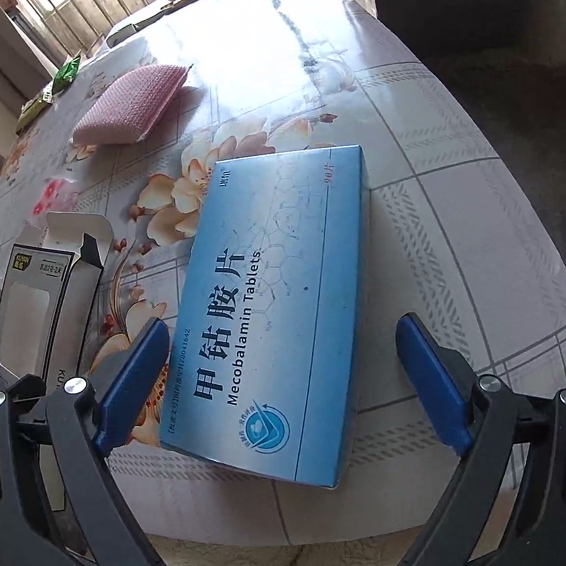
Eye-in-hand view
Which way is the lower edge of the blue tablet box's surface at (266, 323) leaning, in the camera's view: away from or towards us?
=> towards
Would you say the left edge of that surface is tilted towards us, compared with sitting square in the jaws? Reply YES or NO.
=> NO
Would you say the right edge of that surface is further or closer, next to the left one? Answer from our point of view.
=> closer
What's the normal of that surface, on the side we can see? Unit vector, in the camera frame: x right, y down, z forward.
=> x=-0.27, y=-0.31, z=-0.91
